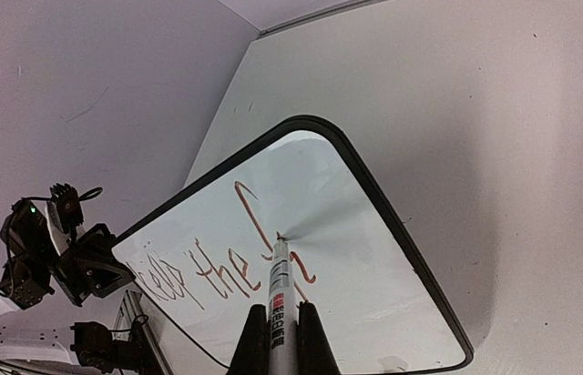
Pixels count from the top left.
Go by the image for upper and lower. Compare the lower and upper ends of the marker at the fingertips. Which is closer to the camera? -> Lower.
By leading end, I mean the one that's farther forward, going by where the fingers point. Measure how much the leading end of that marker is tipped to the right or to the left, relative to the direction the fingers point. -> 1° left.
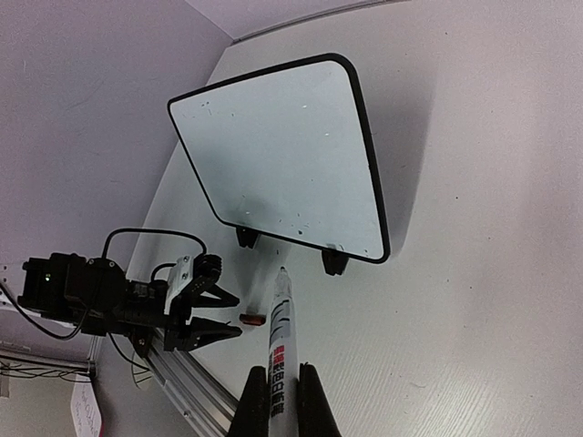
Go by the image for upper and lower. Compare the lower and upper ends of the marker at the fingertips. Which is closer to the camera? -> Lower.
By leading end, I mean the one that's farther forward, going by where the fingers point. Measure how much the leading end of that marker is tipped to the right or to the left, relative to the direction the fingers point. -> 0°.
